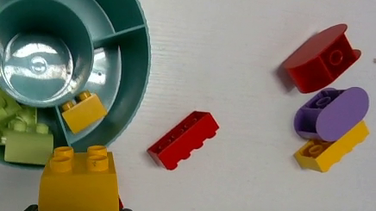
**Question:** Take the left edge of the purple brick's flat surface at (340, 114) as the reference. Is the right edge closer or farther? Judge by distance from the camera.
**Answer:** Farther.

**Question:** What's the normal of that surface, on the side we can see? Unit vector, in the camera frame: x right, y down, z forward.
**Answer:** x=0.40, y=0.04, z=-0.91

